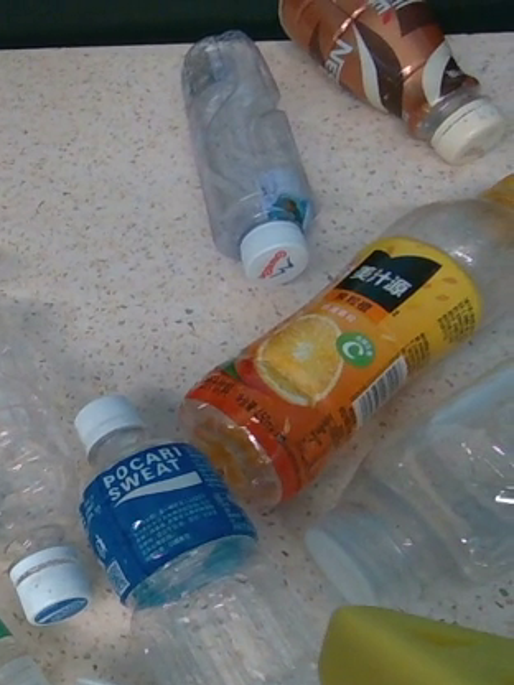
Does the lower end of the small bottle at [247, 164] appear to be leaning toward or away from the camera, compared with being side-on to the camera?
Toward.

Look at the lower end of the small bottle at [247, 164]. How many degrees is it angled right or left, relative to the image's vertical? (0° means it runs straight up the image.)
Right by 17 deg.

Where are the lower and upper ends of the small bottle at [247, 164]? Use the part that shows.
[283, 283] and [207, 37]

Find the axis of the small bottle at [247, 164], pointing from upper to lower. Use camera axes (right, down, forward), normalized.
x=0.22, y=0.85, z=-0.47

